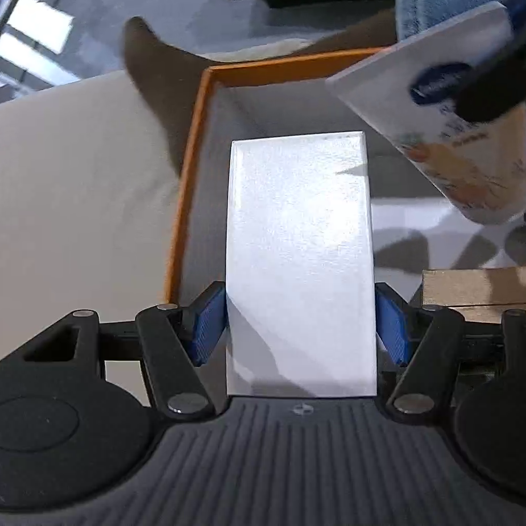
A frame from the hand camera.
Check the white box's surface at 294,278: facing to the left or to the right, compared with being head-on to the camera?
left
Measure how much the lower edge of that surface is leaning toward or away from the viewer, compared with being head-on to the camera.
3 degrees toward
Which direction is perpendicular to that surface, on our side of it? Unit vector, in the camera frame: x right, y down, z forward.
[-0.25, -0.09, -0.96]
